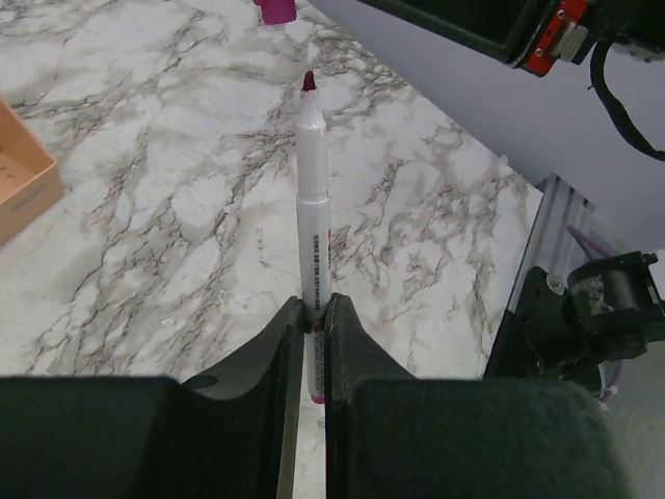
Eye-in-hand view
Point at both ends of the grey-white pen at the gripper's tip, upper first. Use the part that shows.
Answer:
311,71 and 316,404
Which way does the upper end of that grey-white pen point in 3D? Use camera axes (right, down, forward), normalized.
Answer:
x=0.01, y=-0.85, z=-0.52
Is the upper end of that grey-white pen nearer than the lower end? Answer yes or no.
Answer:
Yes
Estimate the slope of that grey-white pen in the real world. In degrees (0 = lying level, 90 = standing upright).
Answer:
54 degrees
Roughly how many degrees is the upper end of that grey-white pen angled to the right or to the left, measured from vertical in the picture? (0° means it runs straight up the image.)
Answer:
1 degree left
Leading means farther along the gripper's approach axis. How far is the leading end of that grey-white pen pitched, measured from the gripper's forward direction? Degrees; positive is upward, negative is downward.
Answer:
72
